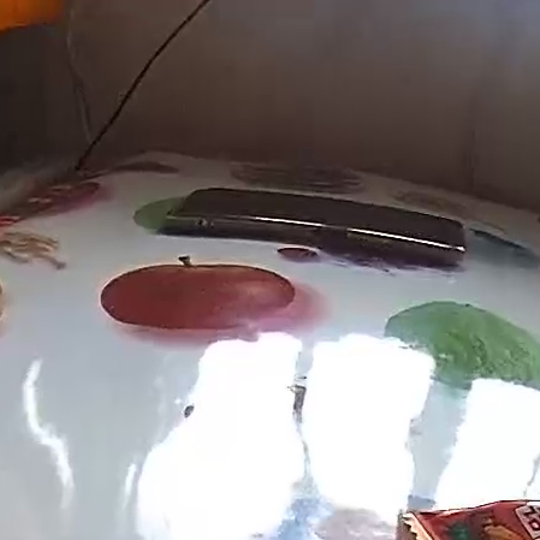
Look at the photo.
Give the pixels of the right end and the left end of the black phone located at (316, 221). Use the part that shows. (465, 248) and (164, 209)
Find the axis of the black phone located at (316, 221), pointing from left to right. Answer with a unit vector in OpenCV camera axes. (0.97, 0.16, -0.17)
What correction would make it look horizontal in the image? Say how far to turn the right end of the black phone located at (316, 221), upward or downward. turn it up by 8 degrees
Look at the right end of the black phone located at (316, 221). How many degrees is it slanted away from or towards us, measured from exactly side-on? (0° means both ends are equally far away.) towards by 7 degrees
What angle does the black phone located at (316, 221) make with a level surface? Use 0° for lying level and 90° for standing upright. 1 degree
